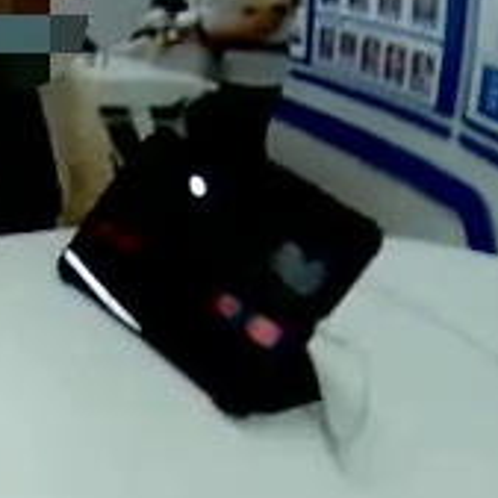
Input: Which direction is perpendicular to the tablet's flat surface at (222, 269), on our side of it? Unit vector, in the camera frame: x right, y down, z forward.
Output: [-0.49, -0.44, -0.76]
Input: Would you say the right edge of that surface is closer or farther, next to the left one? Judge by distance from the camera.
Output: closer
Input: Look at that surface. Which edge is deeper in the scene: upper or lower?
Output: upper
